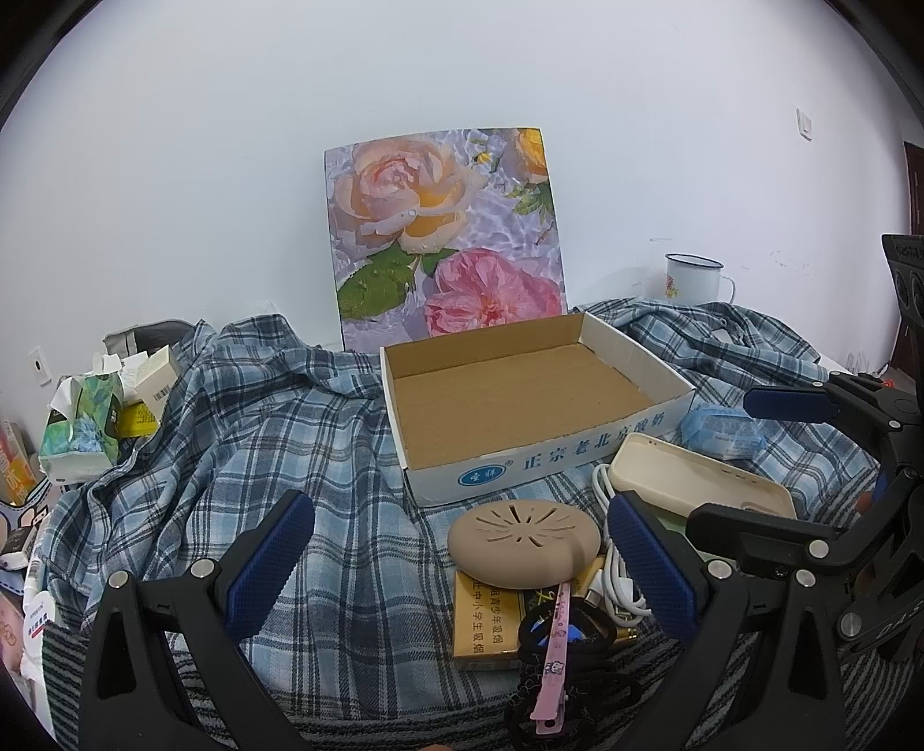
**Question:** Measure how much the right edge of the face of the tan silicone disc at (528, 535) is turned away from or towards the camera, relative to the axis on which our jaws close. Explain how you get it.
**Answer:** Normal (right, down, forward): (-0.04, -0.98, -0.19)
Line between the fingertips: (1.00, 0.01, 0.01)
Result: Towards the camera by 3°.

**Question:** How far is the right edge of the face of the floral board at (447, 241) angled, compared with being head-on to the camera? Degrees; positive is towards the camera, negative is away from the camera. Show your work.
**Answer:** Normal (right, down, forward): (0.09, 0.18, -0.98)
Result: -3

